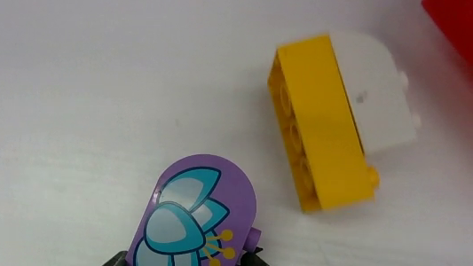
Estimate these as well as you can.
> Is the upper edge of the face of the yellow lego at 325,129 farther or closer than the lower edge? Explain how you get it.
Normal (right, down, forward): x=0.03, y=-0.28, z=-0.96
Result: Farther
